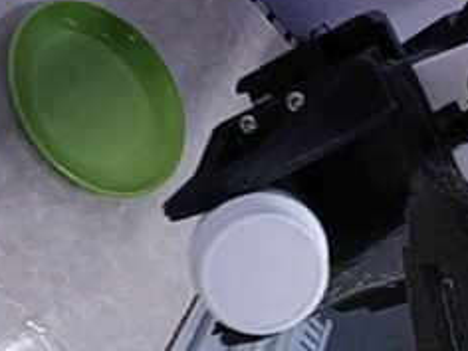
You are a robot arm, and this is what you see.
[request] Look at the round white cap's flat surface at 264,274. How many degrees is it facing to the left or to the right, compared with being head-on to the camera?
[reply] Right by 5 degrees.
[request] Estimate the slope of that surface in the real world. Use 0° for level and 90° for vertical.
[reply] 52 degrees.
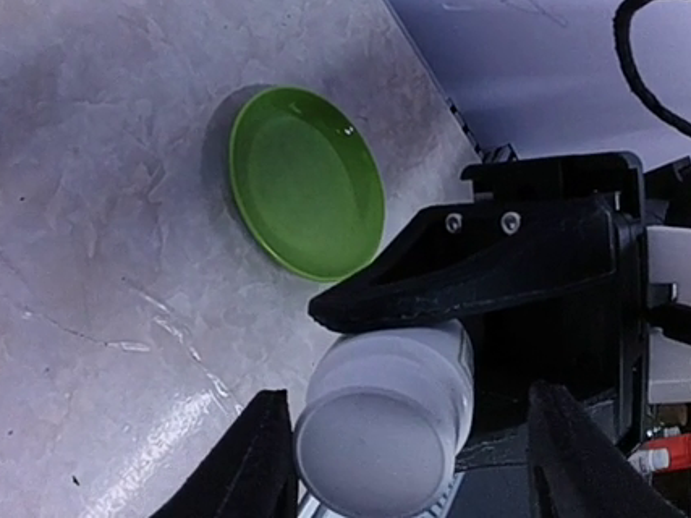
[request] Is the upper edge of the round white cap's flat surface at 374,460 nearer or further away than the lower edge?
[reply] Nearer.
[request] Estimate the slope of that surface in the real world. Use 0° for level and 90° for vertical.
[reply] 60 degrees.
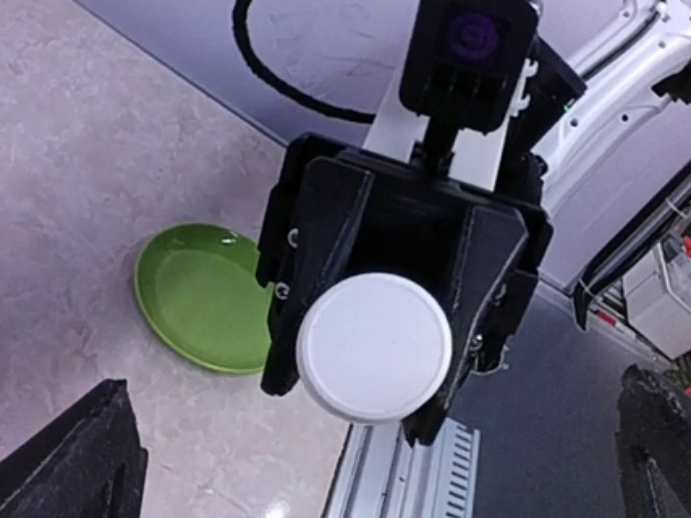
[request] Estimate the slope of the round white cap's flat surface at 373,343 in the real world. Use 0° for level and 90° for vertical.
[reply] 43 degrees.
